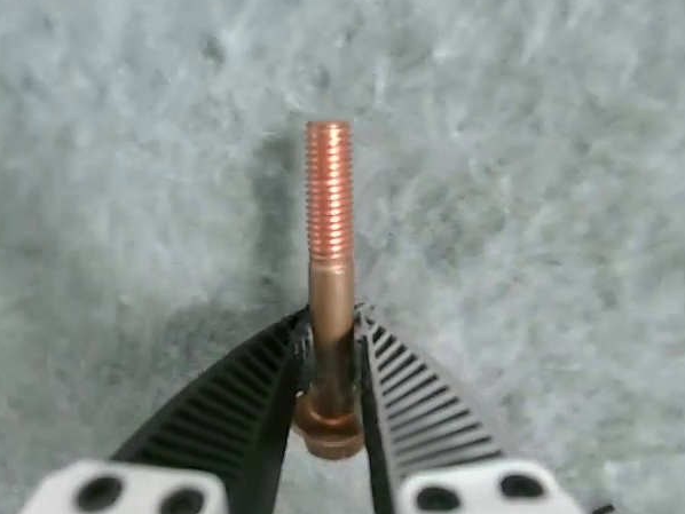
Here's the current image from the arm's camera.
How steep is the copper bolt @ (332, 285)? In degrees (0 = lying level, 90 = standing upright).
9°

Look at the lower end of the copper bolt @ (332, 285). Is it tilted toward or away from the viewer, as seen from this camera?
away from the viewer

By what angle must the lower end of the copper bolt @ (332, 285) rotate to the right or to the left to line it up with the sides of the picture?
turn it to the left by 1°

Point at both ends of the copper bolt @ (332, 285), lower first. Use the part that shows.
(336, 458) and (328, 121)

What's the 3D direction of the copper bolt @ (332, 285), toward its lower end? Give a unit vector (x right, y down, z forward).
x=0.01, y=0.95, z=0.31

